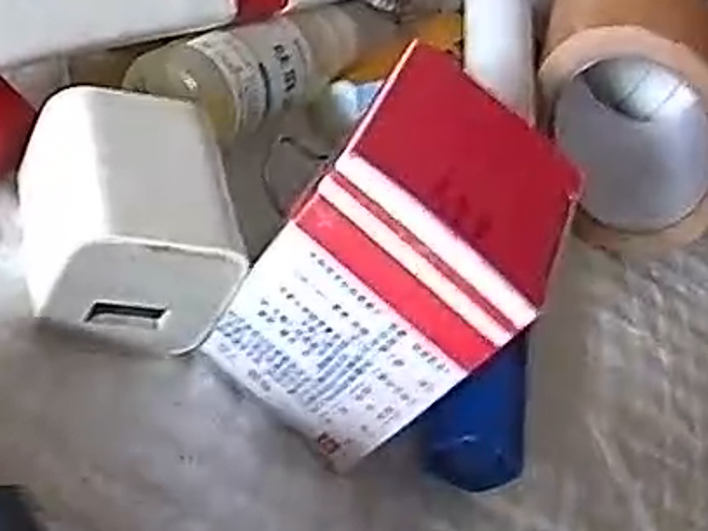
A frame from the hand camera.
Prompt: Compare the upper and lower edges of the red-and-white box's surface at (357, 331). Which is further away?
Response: Lower.

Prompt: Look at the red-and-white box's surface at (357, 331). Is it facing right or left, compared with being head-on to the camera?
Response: Left.

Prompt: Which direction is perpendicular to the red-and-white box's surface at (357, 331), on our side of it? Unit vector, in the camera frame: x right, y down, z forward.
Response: x=-0.28, y=0.61, z=-0.74

